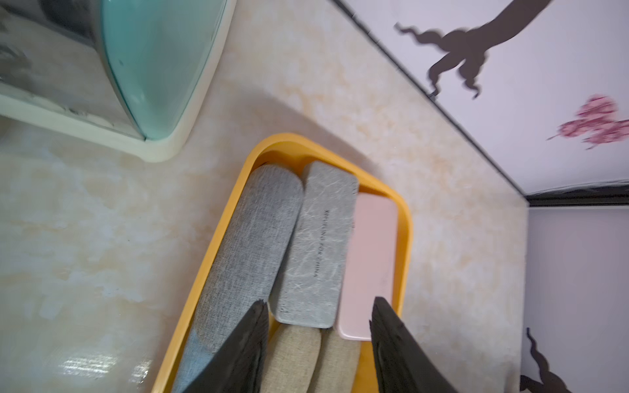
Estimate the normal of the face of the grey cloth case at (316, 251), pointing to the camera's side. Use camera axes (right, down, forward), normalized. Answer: [0.39, -0.11, -0.92]
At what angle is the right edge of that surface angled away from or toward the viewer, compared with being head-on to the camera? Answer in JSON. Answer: {"direction": "away", "degrees": 23}
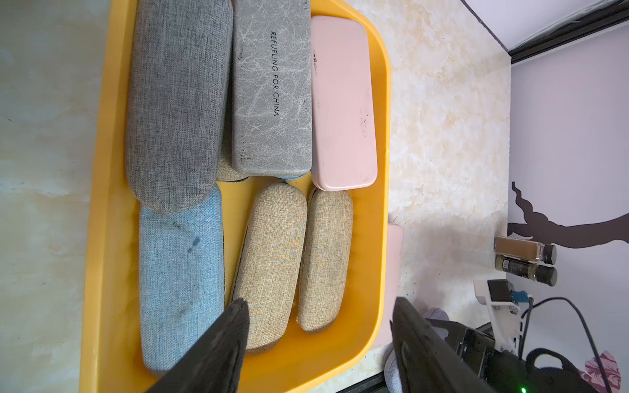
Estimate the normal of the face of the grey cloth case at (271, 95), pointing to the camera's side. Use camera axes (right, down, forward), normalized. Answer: [0.42, 0.01, -0.91]
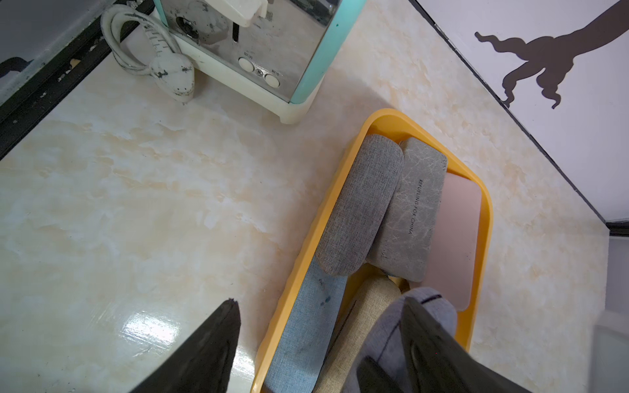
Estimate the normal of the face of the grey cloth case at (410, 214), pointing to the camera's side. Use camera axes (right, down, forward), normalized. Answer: [0.27, -0.14, -0.95]
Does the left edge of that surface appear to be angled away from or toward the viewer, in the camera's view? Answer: toward
